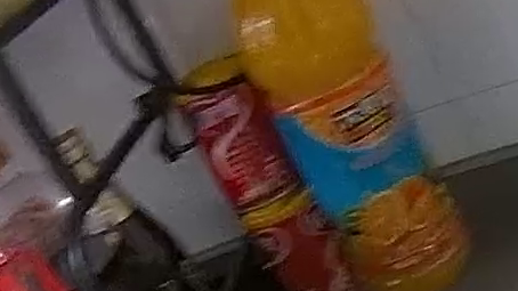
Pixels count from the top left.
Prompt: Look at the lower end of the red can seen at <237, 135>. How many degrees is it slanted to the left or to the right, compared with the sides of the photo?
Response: 25° right

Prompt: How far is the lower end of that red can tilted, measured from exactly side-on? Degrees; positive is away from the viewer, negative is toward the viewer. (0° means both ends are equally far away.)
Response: 15

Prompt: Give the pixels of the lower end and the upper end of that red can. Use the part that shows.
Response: <270, 207> and <204, 63>

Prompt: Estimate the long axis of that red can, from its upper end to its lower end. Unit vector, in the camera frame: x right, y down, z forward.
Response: x=0.41, y=0.87, z=0.29

